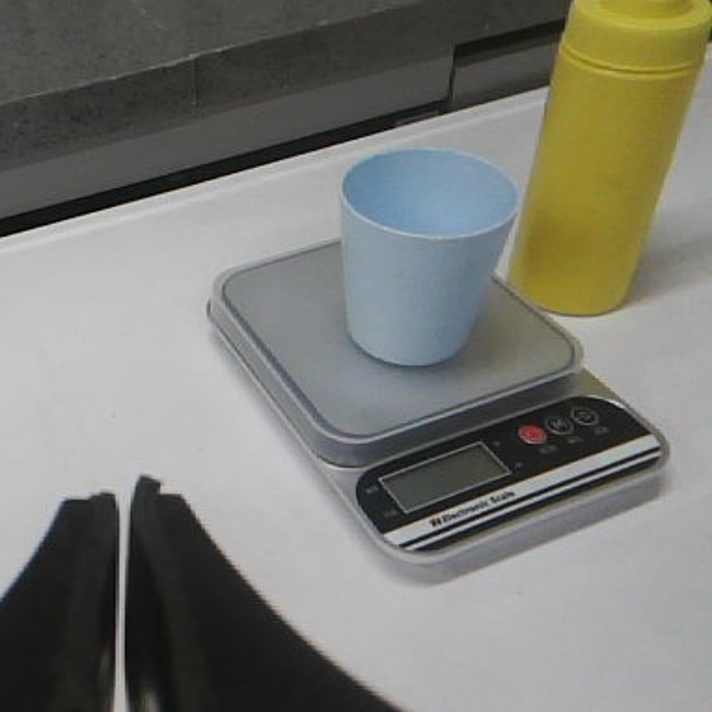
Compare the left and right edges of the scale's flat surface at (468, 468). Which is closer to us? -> Left.
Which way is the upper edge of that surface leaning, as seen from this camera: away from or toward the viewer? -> Away.
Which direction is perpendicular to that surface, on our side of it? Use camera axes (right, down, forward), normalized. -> x=0.14, y=-0.68, z=-0.72
